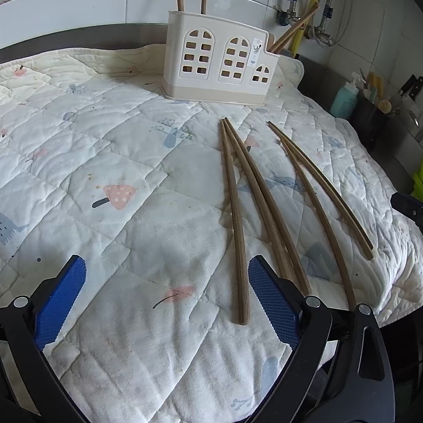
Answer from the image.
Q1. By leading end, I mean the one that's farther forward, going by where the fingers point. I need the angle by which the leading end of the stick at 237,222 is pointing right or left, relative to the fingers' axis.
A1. right by 6°

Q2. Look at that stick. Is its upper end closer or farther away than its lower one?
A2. farther away

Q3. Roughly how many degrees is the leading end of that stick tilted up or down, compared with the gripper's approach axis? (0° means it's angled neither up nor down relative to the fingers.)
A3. up by 36°

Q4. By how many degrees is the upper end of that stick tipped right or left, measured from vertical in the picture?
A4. left by 7°

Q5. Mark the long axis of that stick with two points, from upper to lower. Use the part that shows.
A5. 220,121 and 243,325

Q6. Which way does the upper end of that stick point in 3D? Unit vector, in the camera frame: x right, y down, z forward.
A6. [-0.04, -0.81, 0.58]

